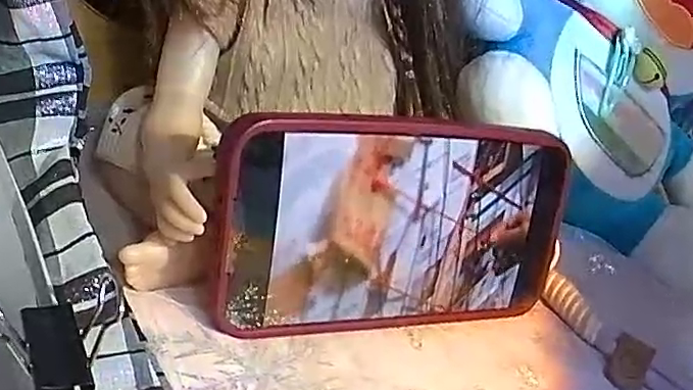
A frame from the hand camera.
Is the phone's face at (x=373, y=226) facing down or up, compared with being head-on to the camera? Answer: Down.
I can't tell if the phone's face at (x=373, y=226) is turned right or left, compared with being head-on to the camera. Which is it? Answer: Right.
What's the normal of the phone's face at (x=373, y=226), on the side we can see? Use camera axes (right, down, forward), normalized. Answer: (0.50, 0.34, -0.80)
